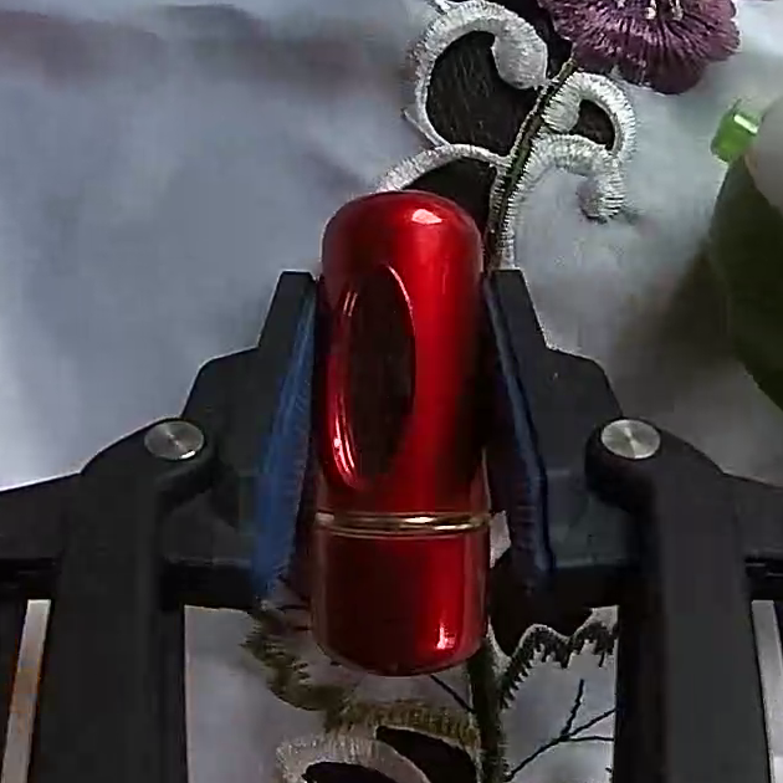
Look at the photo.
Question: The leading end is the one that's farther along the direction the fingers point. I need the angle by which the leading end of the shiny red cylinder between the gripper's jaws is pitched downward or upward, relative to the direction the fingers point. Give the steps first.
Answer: Ends: upper (404, 191); lower (397, 676)
Axis, lower to upper (right, down, forward): [0.02, -1.00, 0.01]
Fingers: [0.01, -0.61, 0.79]
Result: Up by 52°.

